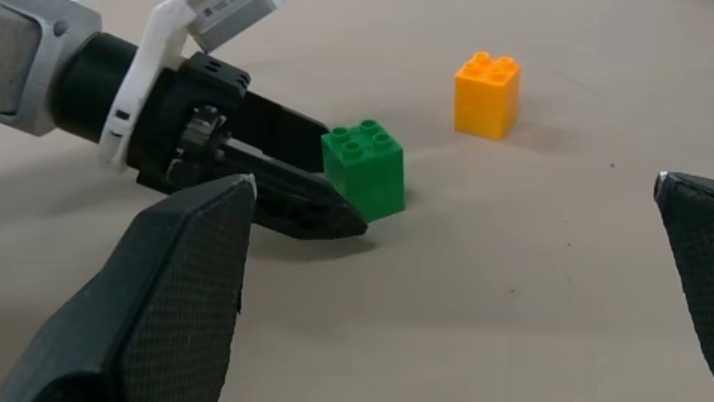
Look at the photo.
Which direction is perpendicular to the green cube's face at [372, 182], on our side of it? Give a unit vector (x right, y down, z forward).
x=0.32, y=0.56, z=-0.77
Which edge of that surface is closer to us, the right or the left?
left
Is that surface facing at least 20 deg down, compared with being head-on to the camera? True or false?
true
